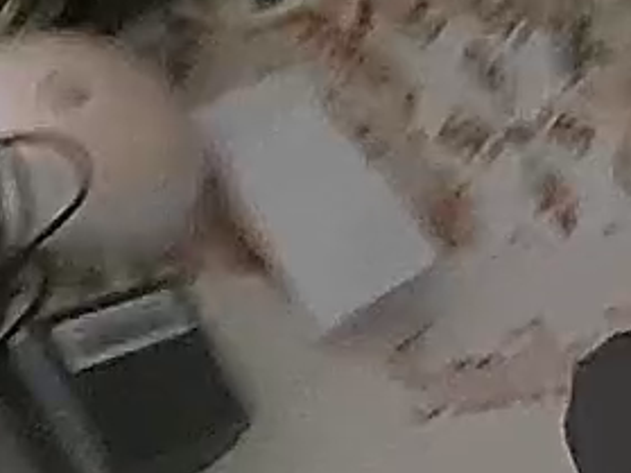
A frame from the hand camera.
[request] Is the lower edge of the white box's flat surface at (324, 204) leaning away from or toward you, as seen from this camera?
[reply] toward me
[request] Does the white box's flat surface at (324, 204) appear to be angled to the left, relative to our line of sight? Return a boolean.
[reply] false
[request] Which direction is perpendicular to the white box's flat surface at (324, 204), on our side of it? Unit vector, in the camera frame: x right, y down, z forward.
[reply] x=0.38, y=-0.58, z=-0.72
